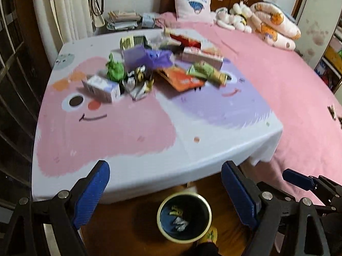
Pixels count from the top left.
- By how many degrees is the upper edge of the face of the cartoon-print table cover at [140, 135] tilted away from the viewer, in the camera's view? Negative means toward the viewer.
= 31
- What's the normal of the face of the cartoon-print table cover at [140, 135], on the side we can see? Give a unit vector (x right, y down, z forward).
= (0.13, -0.55, -0.82)
